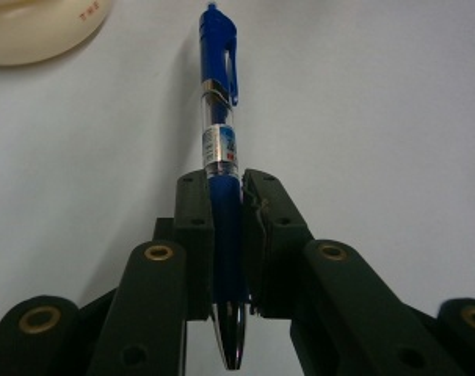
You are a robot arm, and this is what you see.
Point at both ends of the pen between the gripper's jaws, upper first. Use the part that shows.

[213, 3] and [232, 368]

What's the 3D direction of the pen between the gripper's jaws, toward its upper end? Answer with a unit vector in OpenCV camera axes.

(-0.06, -0.88, 0.46)

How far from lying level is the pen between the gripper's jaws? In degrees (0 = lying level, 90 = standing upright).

7 degrees

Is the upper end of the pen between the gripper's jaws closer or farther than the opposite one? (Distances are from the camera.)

Farther

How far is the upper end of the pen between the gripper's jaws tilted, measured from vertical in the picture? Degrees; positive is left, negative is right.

3

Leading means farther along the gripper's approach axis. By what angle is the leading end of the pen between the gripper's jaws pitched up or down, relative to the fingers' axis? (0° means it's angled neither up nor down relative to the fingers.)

45 degrees up

